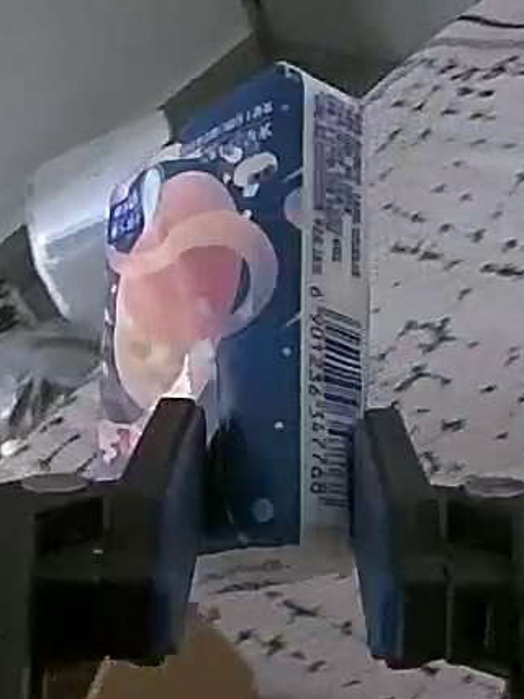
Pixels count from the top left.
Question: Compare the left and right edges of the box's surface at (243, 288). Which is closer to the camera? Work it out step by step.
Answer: Normal (right, down, forward): [-0.55, -0.32, -0.77]
Result: Right

